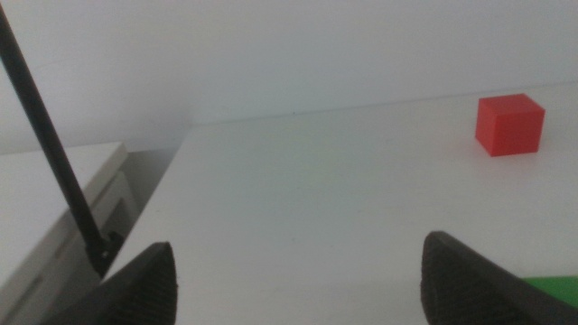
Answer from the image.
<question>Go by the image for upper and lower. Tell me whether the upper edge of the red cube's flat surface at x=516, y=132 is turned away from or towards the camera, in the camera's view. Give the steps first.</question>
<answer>Normal (right, down, forward): x=-0.09, y=0.51, z=-0.86
Result: towards</answer>
